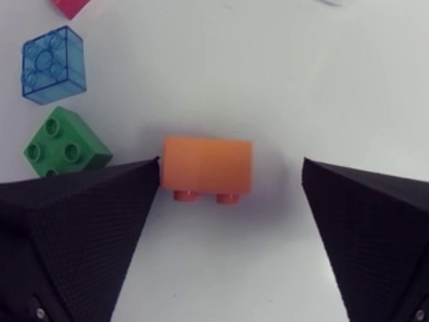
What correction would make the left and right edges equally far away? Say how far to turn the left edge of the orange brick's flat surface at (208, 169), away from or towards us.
Turn it 5 deg towards us

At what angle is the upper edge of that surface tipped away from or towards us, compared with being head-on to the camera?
2 deg towards

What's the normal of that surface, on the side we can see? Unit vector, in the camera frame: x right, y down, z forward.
[-0.06, 0.01, -1.00]

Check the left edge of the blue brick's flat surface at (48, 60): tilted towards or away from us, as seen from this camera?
Away

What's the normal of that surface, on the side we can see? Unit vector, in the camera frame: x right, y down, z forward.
[-0.07, 0.00, -1.00]

